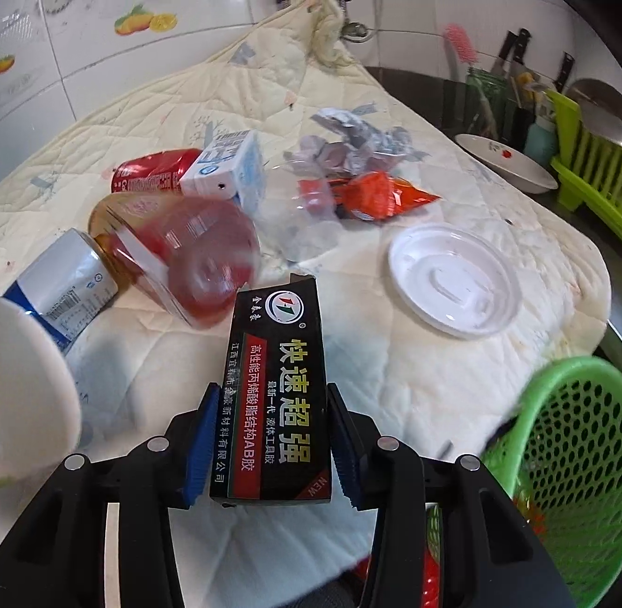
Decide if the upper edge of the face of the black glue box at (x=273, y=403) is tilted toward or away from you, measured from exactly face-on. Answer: Away from me
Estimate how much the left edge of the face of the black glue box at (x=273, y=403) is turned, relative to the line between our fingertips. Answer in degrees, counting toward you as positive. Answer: -4
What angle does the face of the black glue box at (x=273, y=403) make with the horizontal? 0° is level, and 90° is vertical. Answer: 4 degrees
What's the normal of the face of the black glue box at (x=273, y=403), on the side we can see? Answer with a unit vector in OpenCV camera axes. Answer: x=0.04, y=-0.63, z=-0.77
